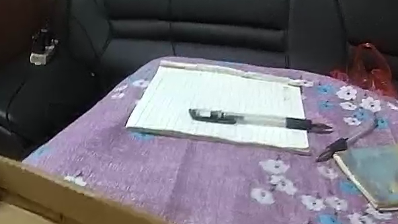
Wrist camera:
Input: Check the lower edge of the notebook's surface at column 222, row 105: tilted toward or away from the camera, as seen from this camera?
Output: toward
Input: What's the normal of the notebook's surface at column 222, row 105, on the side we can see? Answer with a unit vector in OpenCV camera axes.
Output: (0.03, -0.89, -0.46)
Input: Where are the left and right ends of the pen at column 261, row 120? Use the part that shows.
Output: column 189, row 116 and column 331, row 128
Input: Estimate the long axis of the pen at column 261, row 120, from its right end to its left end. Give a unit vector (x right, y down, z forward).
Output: (-1.00, 0.00, 0.01)
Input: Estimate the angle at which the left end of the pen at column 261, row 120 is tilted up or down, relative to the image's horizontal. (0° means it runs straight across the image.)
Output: up by 5°
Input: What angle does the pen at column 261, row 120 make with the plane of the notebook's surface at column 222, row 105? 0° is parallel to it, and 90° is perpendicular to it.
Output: 2°
